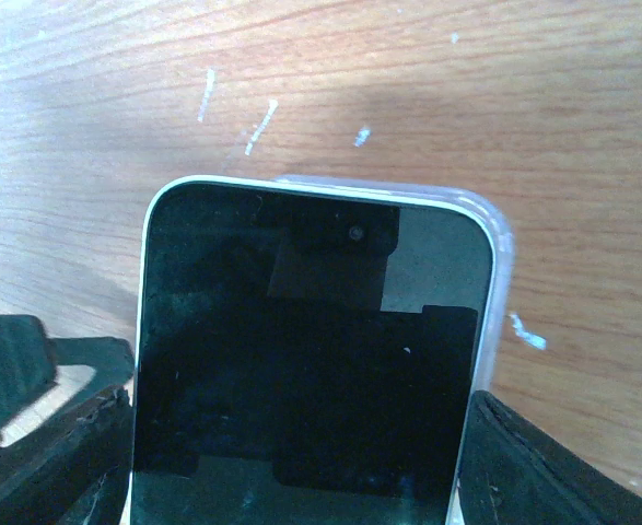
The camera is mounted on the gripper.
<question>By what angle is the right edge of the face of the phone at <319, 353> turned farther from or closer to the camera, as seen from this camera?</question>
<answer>2 deg closer</answer>
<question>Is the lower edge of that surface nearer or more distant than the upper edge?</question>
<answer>more distant</answer>
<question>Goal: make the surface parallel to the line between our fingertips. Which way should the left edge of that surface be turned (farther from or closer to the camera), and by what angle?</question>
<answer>turn it 5 deg closer to the camera</answer>
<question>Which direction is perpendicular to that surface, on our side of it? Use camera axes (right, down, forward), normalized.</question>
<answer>[-0.04, 0.08, -1.00]</answer>
